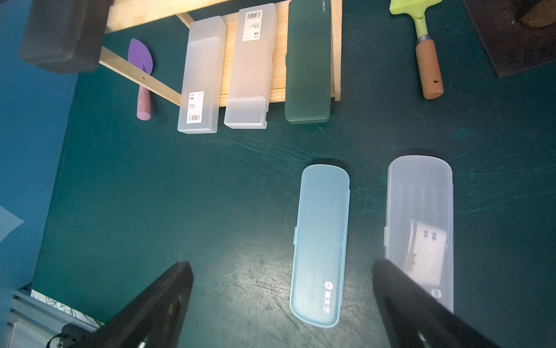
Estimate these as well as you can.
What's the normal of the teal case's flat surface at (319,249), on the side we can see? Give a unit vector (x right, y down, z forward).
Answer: [-0.24, -0.13, -0.96]
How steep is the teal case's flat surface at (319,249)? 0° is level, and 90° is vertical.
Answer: 2 degrees.
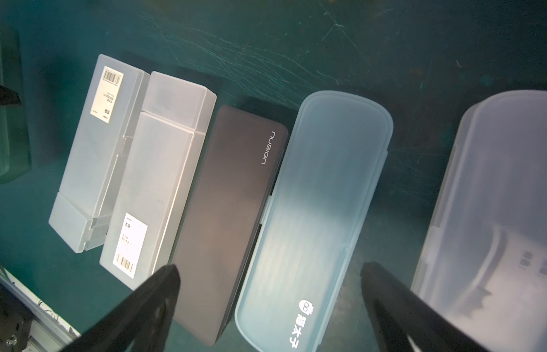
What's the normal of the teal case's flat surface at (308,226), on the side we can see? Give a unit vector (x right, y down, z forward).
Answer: [-0.24, -0.01, -0.97]
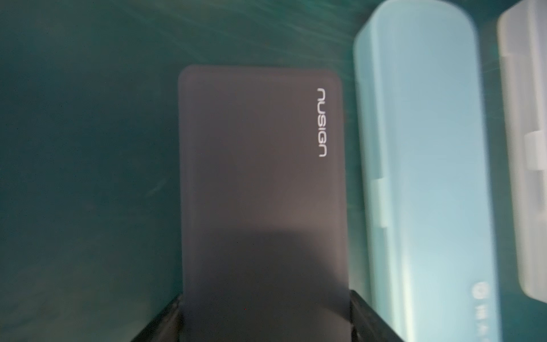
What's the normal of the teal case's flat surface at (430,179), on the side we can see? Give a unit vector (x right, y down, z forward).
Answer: [0.23, -0.08, -0.97]
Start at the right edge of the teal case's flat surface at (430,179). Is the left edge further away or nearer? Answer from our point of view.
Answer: Nearer.
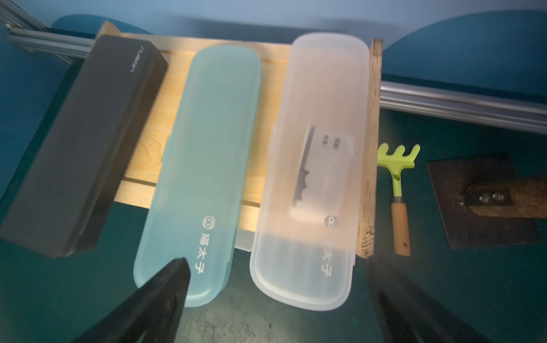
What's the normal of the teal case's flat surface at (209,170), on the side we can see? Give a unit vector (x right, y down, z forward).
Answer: [-0.11, -0.25, -0.96]
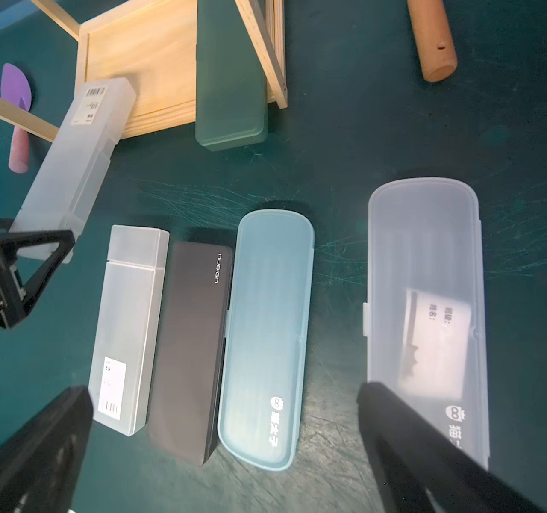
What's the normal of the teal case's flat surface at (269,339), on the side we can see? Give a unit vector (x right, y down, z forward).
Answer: [-0.23, -0.11, -0.97]
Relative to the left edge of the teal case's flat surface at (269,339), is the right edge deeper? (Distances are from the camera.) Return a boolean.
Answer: False
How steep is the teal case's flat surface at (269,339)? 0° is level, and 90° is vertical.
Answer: 1 degree.
